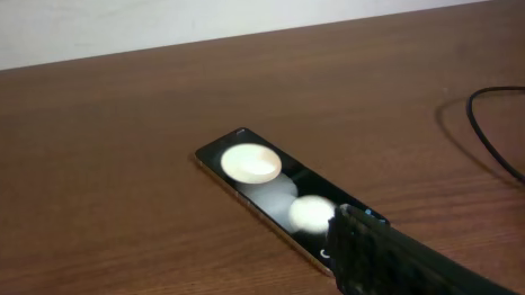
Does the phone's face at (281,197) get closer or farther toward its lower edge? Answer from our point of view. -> Closer.
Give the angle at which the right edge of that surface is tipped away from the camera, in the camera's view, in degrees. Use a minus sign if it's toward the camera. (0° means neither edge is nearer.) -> 6
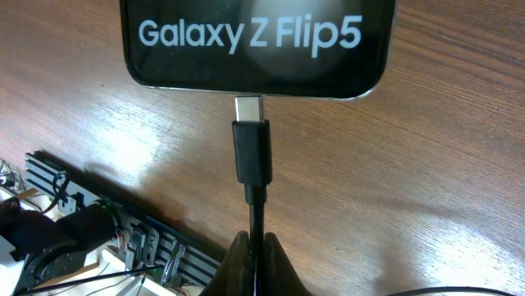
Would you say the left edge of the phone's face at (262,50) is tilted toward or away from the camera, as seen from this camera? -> Away from the camera.
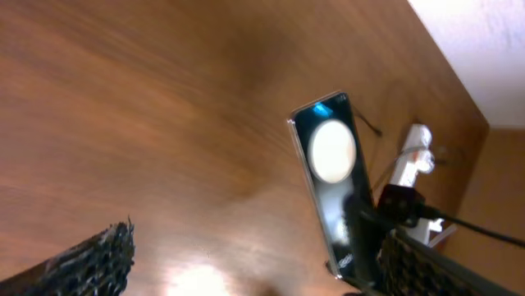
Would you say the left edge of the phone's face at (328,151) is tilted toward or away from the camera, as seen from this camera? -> Toward the camera.
